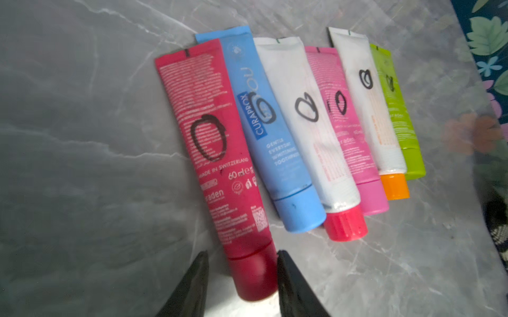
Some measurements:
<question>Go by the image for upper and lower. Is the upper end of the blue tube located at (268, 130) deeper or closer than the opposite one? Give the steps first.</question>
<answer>Ends: upper (222, 17); lower (308, 230)
Axis, lower to upper (right, down, forward): [-0.37, -0.92, 0.16]
Result: Deeper.</answer>
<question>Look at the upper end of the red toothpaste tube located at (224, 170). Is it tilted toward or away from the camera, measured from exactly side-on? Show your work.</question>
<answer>Ends: upper (184, 47); lower (265, 297)
Axis, lower to upper (right, down, forward): [-0.34, -0.93, 0.12]
Result: Away.</answer>
